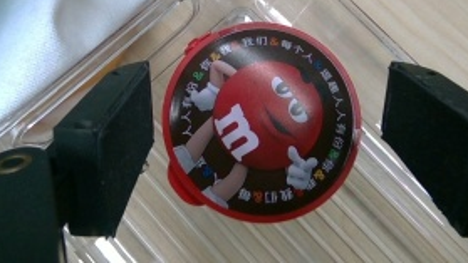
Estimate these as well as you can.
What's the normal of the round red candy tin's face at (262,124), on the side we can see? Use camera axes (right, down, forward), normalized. [0.00, -0.03, -1.00]
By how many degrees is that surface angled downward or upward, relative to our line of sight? Upward by 3°
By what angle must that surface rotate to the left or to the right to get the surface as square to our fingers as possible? 0°
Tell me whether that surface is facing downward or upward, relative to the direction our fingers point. Upward
